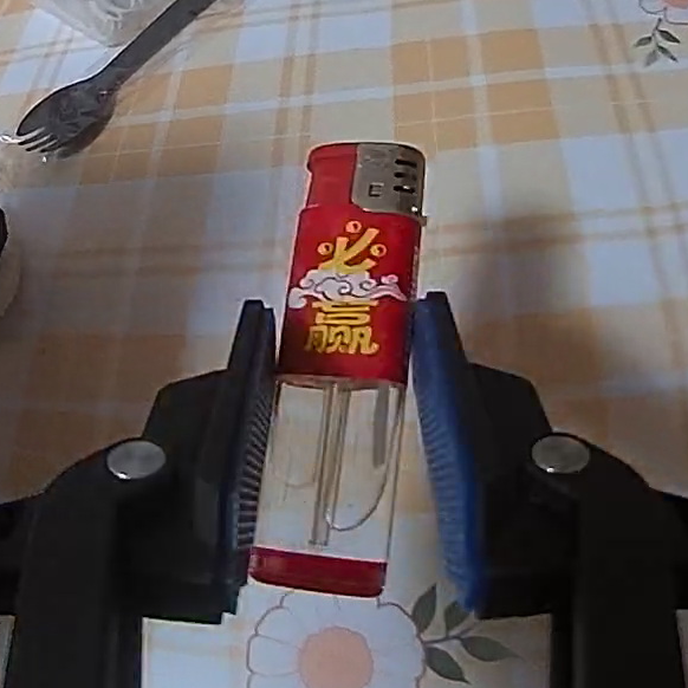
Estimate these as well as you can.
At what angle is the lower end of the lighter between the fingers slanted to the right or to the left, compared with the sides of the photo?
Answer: 7 deg to the left
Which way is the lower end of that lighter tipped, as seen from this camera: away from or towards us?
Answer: Towards us
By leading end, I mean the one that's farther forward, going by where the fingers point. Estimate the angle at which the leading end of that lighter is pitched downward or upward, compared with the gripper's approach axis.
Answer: 44 deg upward
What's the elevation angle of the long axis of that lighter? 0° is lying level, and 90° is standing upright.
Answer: 8 deg
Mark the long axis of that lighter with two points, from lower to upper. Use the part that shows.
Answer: (316, 591) and (369, 141)
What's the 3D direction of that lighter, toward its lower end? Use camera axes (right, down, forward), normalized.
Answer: (-0.11, 0.96, -0.27)
